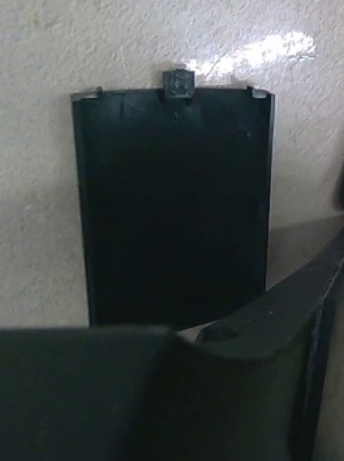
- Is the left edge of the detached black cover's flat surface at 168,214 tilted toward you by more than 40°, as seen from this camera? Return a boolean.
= False
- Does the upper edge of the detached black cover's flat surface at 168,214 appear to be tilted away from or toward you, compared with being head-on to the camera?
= Toward.
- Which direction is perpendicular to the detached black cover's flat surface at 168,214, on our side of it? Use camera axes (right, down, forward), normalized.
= x=0.28, y=0.41, z=-0.87
